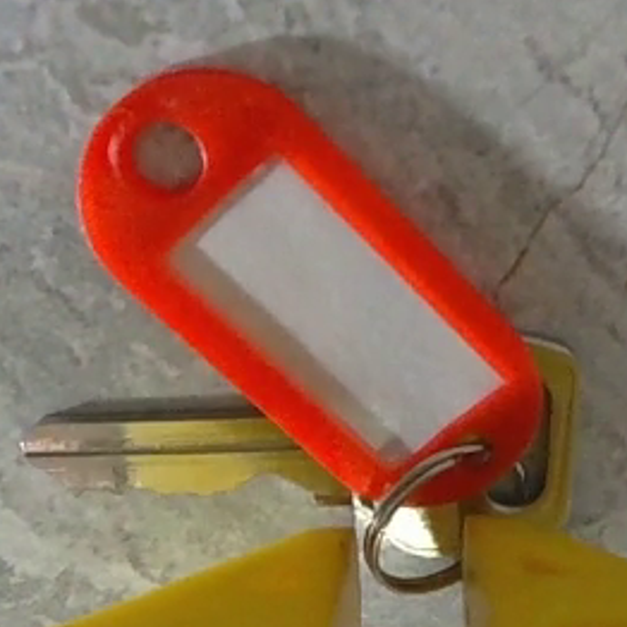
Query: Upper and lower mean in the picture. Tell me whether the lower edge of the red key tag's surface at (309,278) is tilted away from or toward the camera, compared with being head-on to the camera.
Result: Away from the camera.
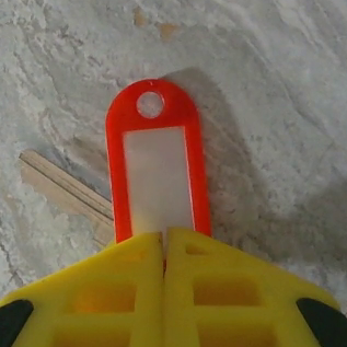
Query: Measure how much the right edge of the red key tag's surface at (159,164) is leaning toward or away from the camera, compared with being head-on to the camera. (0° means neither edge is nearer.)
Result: 8 deg toward the camera.
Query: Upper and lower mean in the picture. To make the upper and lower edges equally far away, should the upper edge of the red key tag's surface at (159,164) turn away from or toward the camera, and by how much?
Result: Turn it 9 deg away from the camera.
